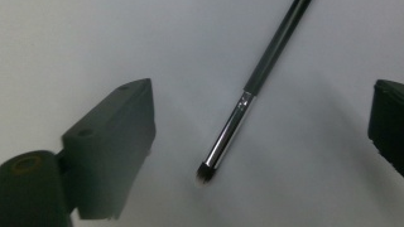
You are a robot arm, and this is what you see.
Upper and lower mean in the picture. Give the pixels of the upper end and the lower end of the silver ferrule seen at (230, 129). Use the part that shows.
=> (249, 93) and (210, 167)
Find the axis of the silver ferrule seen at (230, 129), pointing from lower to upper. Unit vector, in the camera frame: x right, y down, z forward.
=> x=0.45, y=-0.86, z=-0.22
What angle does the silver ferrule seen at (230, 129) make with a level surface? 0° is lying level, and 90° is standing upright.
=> 0°.
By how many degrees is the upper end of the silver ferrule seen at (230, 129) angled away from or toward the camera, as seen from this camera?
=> 13° toward the camera.
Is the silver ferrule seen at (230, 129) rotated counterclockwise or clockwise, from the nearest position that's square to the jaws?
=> Clockwise.
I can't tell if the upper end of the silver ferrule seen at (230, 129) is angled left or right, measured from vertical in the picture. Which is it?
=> Right.
